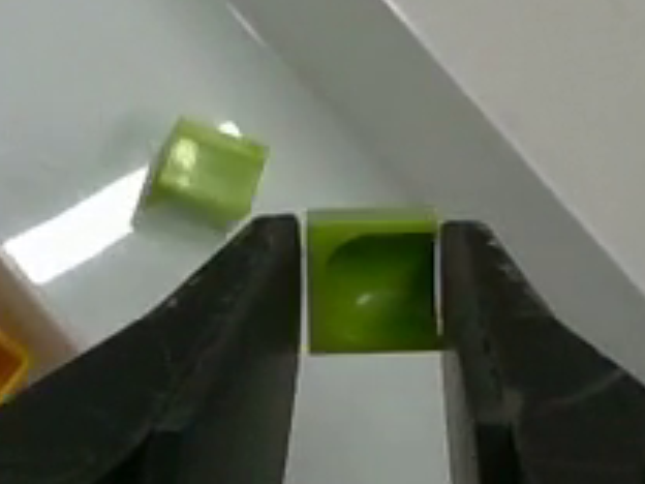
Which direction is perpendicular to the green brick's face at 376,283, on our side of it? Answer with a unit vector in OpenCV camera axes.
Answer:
x=-0.06, y=0.20, z=-0.98
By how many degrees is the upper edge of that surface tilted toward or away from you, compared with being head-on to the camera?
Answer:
14 degrees toward
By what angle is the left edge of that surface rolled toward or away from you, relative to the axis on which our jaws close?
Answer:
2 degrees toward
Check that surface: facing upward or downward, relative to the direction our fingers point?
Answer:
Up
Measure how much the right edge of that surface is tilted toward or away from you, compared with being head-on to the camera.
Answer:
1 degree toward
